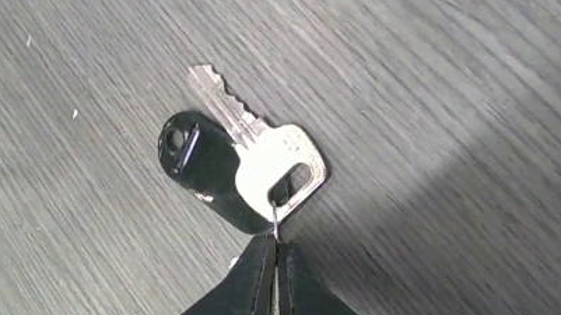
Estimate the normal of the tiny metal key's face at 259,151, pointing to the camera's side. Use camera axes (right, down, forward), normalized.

x=-0.50, y=-0.02, z=-0.86

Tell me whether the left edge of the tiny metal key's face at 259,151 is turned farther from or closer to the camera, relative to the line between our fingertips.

Farther

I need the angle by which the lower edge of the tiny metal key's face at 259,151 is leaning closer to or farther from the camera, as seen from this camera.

2° closer

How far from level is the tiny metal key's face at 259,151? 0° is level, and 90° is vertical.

5°

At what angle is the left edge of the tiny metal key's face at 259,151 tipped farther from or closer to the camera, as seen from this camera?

32° farther

